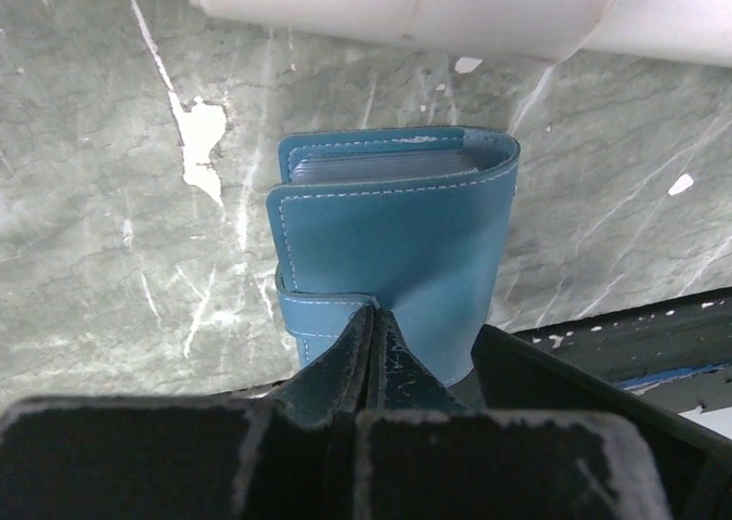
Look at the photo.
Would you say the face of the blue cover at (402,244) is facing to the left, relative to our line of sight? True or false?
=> false
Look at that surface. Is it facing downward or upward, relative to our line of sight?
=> downward
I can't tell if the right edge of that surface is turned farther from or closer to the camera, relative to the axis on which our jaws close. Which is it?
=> farther from the camera
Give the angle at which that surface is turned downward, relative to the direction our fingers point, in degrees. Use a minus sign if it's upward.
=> -9
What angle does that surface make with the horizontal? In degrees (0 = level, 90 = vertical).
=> 2 deg
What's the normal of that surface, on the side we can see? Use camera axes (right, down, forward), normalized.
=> [0.16, 0.65, -0.75]
